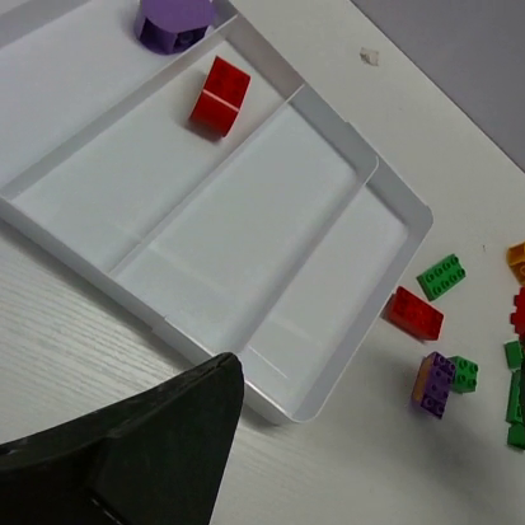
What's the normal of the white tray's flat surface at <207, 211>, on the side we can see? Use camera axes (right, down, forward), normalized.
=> x=0.39, y=-0.29, z=-0.87
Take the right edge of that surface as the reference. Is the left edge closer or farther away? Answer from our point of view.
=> closer
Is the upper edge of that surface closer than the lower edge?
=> no
